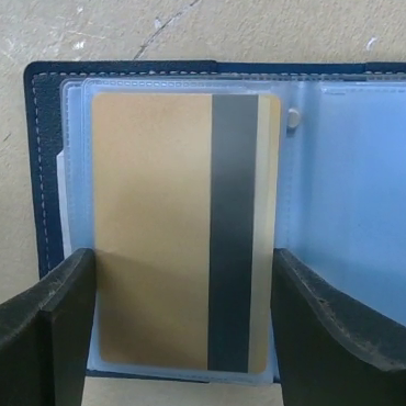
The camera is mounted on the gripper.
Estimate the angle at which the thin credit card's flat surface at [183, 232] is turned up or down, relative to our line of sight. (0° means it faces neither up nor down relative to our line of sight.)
13 degrees down.
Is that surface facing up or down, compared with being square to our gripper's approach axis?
Up.
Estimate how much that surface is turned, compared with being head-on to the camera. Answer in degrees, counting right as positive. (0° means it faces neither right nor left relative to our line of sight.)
-8
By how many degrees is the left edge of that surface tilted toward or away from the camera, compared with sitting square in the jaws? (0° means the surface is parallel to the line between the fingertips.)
7 degrees away.
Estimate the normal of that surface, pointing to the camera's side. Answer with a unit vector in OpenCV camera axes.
(-0.10, 0.17, -0.98)
